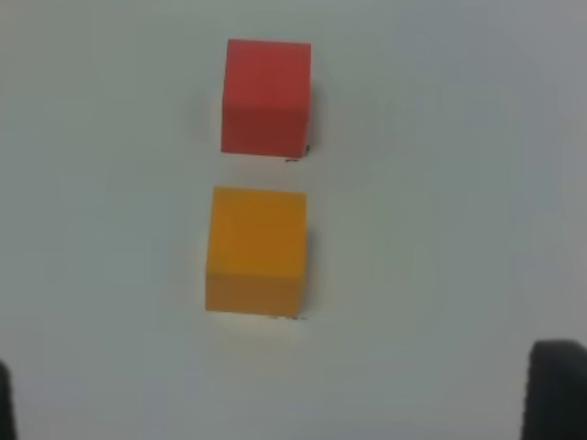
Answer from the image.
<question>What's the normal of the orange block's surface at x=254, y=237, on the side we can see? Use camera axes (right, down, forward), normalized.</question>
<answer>(0.10, -0.45, -0.89)</answer>
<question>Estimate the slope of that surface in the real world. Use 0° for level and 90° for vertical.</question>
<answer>4 degrees</answer>
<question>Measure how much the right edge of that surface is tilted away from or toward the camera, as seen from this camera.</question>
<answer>4 degrees away from the camera</answer>
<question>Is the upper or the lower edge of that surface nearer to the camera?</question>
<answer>The lower edge</answer>
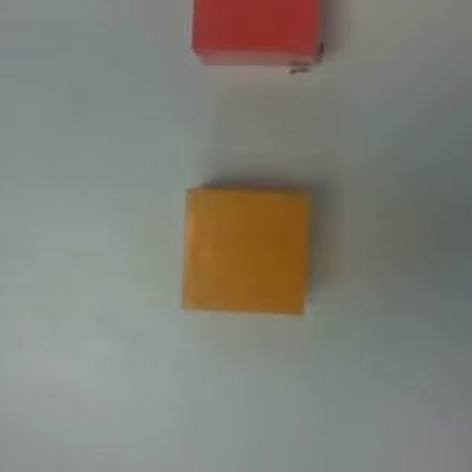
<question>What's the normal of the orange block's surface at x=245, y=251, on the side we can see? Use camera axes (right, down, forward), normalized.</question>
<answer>(-0.02, 0.09, -1.00)</answer>
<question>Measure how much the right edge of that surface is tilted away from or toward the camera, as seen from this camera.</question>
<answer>1 degree toward the camera</answer>
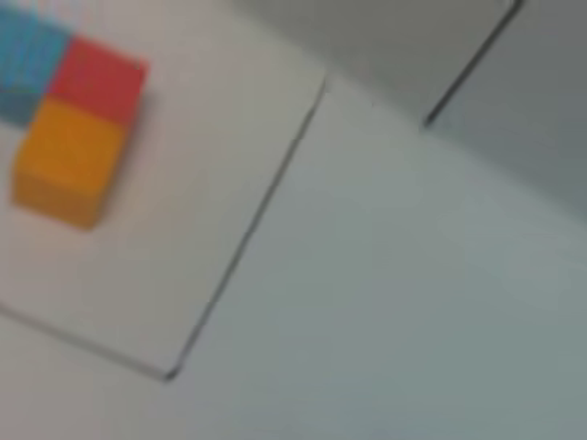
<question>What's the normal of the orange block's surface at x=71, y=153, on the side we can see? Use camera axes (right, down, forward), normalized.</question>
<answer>(0.27, -0.42, -0.87)</answer>
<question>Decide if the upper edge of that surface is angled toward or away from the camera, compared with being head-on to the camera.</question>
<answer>Away from the camera</answer>
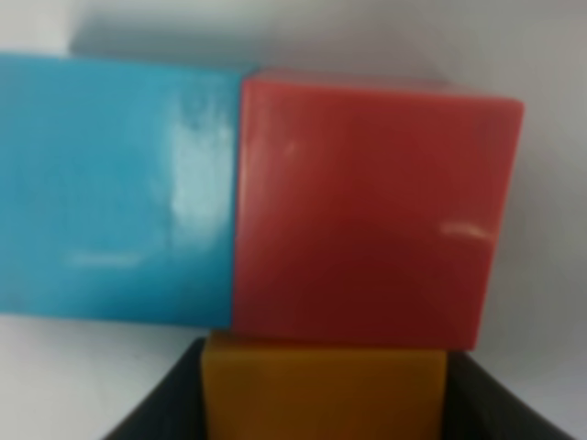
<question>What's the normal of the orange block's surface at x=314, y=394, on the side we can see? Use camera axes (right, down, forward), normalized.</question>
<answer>(0.01, 0.30, -0.96)</answer>
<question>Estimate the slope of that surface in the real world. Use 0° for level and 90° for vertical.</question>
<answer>2 degrees</answer>
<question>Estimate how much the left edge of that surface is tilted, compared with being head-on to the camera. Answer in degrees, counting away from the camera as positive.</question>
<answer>-3</answer>
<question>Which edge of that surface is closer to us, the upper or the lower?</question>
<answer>The upper edge</answer>
